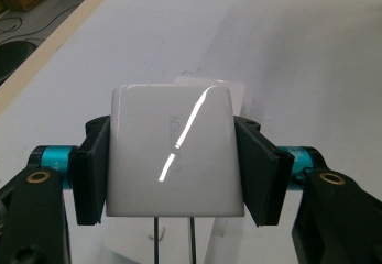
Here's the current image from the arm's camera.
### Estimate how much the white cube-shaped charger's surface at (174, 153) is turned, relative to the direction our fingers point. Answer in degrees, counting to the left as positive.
5

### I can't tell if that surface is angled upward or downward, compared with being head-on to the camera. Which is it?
Upward

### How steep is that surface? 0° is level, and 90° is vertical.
18°

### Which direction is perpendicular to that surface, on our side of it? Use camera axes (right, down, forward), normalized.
[0.10, -0.32, -0.94]

